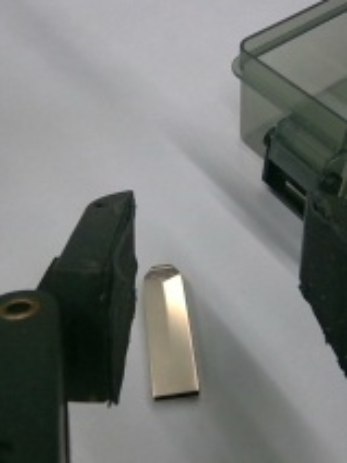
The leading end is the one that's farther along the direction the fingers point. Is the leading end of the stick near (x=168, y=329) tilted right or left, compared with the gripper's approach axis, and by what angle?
left by 13 degrees

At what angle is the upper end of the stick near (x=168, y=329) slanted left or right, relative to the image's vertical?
left by 10 degrees

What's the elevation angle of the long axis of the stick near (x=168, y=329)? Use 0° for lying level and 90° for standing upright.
4 degrees

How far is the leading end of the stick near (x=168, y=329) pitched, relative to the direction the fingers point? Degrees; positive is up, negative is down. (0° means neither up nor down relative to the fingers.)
37

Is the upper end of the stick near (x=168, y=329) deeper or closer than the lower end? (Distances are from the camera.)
deeper

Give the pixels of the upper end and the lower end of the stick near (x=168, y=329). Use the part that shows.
(x=158, y=265) and (x=180, y=397)

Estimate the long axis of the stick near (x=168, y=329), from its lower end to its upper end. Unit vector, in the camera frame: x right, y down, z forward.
[-0.17, -0.84, 0.51]

